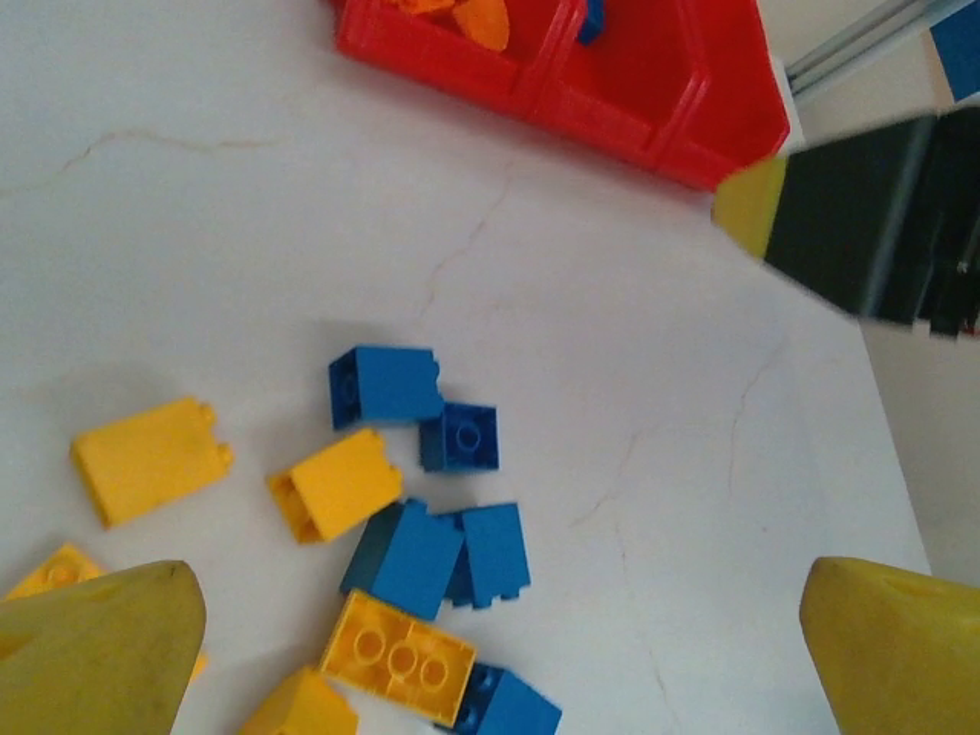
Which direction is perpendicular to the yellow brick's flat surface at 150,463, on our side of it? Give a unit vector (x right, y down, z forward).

x=0.58, y=-0.26, z=-0.77

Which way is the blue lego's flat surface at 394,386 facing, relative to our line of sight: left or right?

Right.

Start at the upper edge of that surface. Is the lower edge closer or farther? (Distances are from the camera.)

Closer.

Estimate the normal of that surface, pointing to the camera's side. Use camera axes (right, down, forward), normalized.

x=0.59, y=-0.26, z=-0.77

